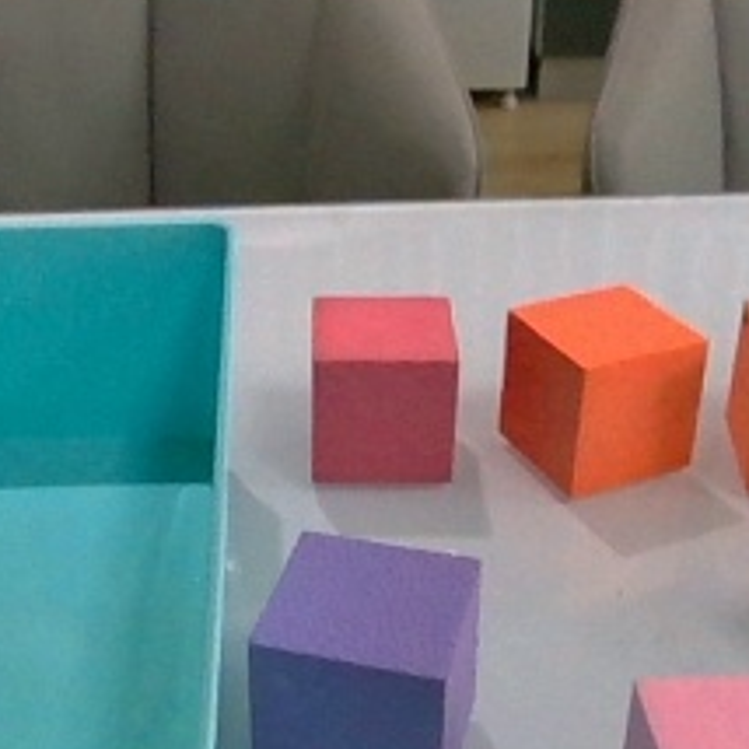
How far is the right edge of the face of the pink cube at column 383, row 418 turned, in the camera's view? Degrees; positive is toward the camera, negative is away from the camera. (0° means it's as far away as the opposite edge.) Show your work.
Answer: Normal (right, down, forward): (0.06, 0.52, -0.85)
Result: -5
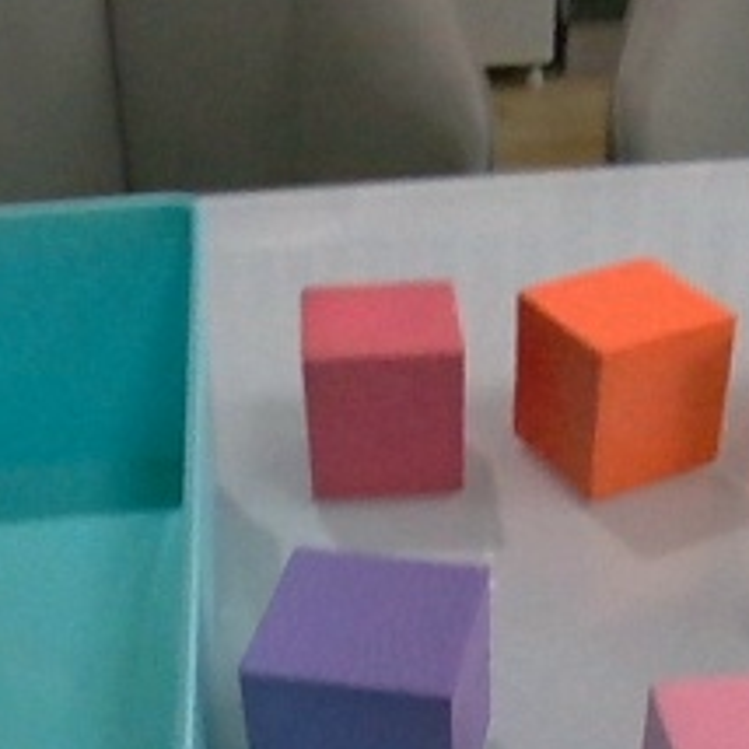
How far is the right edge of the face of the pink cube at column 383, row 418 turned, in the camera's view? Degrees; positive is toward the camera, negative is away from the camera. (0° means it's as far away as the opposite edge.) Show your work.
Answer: Normal (right, down, forward): (0.07, 0.51, -0.86)
Result: -5
